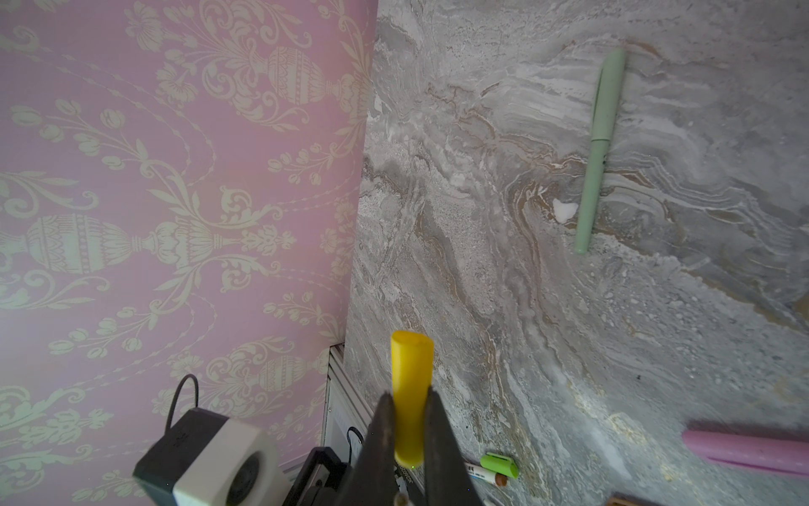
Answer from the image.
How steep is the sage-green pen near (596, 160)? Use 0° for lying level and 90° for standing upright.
0 deg
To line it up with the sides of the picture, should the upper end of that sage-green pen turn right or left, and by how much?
Turn it left by 10 deg
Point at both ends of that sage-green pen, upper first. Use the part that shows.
(616, 48) and (579, 254)
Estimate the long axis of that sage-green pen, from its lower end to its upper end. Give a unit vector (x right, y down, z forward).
[0.09, -0.98, -0.19]
